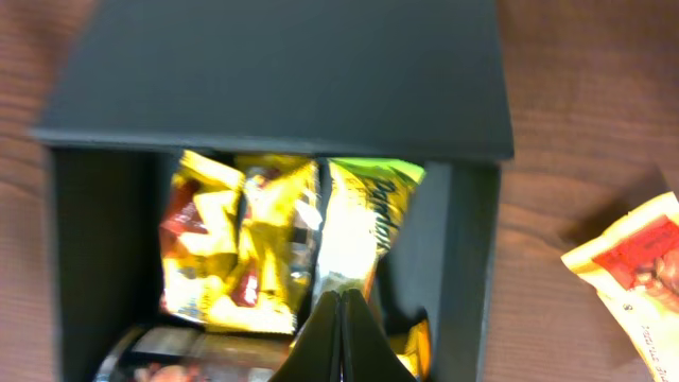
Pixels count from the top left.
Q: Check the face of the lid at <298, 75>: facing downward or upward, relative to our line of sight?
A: up
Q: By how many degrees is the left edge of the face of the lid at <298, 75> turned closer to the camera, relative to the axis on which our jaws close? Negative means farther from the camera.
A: -2
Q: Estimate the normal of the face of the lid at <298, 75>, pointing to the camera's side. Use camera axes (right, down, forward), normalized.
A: (-0.04, -0.35, -0.94)
